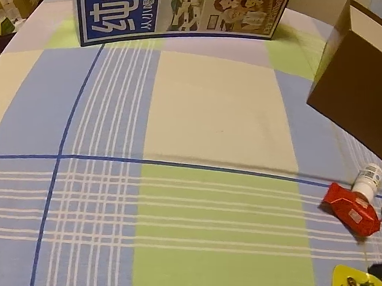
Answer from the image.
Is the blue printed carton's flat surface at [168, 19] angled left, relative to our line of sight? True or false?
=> false
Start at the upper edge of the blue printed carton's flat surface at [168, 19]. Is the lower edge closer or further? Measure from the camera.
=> further
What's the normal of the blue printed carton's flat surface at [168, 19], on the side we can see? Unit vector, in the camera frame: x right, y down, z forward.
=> x=0.34, y=0.79, z=-0.51
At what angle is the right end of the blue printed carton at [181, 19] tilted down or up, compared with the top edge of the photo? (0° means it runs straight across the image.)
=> 0°
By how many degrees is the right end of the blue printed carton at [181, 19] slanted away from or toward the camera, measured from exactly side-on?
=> away by 26°
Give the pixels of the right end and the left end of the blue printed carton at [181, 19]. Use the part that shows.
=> [286, 28] and [77, 29]
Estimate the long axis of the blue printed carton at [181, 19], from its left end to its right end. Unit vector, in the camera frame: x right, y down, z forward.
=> x=0.91, y=-0.16, z=0.37
